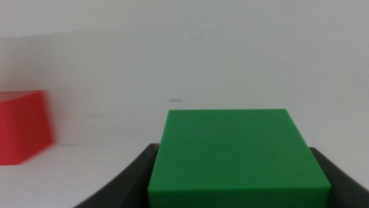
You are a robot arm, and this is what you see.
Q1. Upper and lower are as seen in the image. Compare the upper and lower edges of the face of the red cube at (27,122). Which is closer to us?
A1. The lower edge

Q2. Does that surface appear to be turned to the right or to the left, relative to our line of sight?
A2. To the right

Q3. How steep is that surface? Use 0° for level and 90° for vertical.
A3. 89 degrees

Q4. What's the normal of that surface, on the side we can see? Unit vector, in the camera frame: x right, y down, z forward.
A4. [0.98, -0.13, -0.16]

